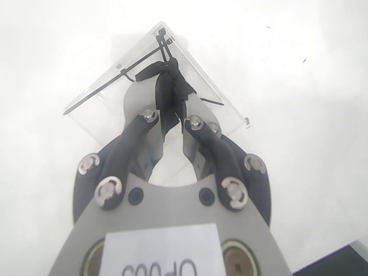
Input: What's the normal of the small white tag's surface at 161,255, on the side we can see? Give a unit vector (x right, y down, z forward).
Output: [0.01, -0.68, -0.73]
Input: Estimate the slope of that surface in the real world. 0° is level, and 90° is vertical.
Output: 74 deg
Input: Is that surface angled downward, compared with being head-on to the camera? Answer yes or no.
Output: no
